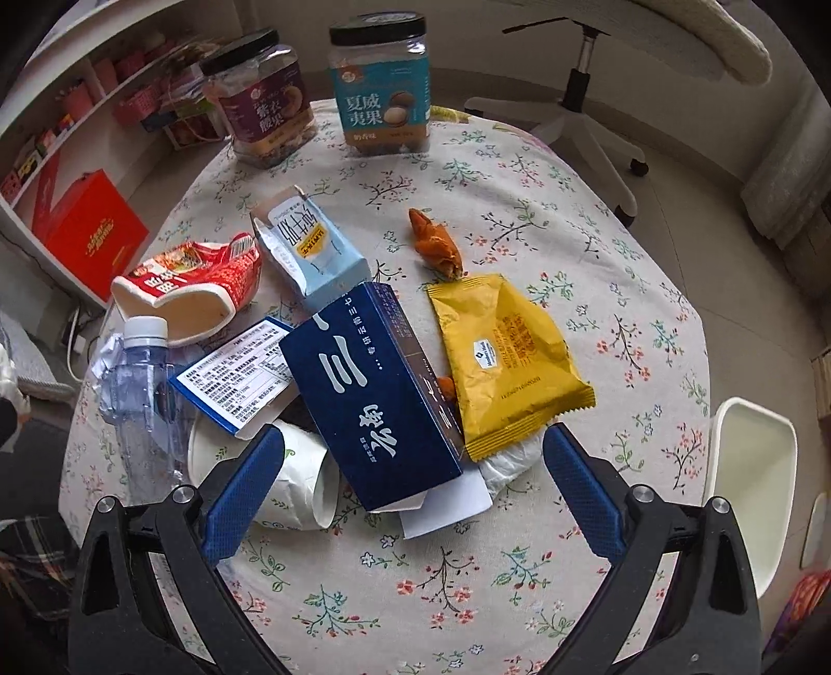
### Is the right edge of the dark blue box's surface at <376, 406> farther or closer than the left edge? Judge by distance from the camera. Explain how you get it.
Normal (right, down, forward): x=-0.11, y=-0.05, z=-0.99
Result: closer

